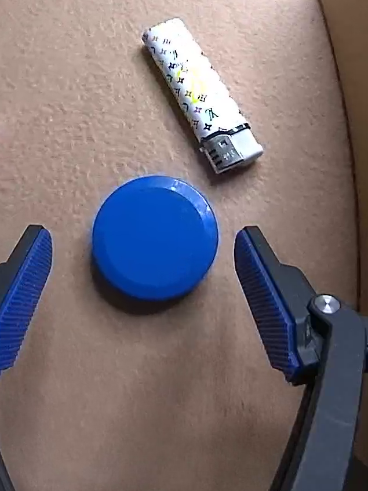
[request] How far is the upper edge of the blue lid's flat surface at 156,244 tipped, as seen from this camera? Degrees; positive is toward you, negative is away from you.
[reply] -2
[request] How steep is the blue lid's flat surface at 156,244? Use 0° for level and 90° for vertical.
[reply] 4°
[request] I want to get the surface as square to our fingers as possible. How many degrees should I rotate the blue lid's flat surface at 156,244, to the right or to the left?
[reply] turn it 8° right
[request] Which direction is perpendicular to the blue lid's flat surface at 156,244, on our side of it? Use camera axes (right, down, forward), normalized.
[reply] x=0.00, y=-0.02, z=-1.00
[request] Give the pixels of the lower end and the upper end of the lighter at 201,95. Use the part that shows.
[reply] 244,167 and 155,23
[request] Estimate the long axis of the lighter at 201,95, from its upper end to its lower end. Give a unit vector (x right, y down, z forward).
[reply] x=0.44, y=0.90, z=-0.09
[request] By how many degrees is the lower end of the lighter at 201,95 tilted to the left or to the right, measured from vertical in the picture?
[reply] 32° right
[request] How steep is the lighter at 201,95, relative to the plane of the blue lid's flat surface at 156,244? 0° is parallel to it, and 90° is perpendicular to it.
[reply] 4°
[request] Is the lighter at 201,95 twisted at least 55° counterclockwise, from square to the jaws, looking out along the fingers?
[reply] no
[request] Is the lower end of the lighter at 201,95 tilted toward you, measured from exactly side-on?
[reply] yes
